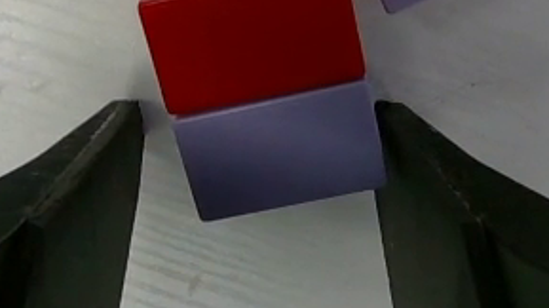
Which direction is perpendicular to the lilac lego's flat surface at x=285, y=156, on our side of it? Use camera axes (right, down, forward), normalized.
x=0.00, y=0.52, z=-0.85
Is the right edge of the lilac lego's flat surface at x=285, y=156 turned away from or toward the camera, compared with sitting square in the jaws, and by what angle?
0°
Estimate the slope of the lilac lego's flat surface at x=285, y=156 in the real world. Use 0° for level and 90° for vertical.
2°
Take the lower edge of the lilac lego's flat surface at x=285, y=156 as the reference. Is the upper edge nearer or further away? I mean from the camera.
Nearer
